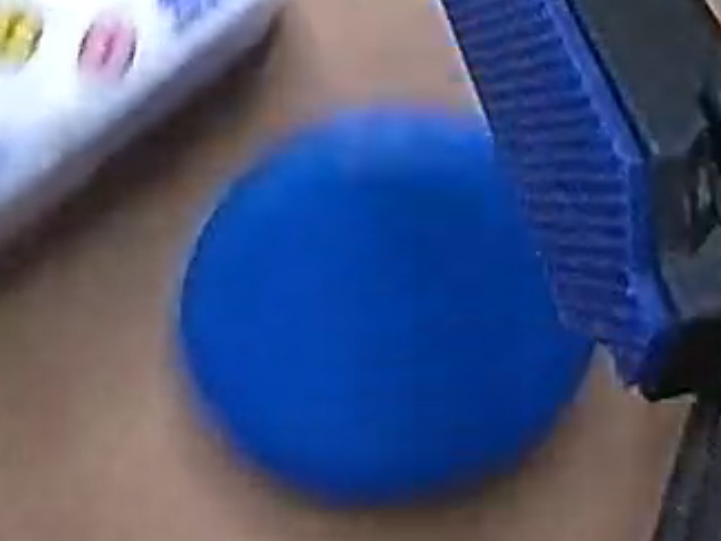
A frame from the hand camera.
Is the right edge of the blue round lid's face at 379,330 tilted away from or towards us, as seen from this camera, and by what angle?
4 degrees towards

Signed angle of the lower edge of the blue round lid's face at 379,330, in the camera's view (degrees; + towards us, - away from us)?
-18

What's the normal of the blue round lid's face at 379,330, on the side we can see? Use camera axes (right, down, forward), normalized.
(-0.09, 0.26, -0.96)

